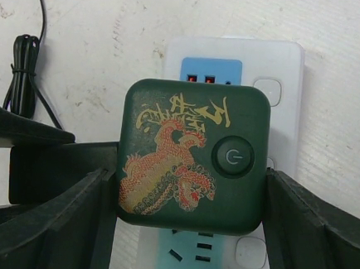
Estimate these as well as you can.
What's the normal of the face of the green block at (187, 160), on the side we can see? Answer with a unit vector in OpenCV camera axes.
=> x=-0.12, y=-0.14, z=-0.98
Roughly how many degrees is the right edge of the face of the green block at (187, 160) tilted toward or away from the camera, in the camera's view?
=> 6 deg toward
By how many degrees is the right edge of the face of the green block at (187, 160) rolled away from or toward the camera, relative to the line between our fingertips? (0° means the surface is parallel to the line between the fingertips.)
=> 5 deg toward
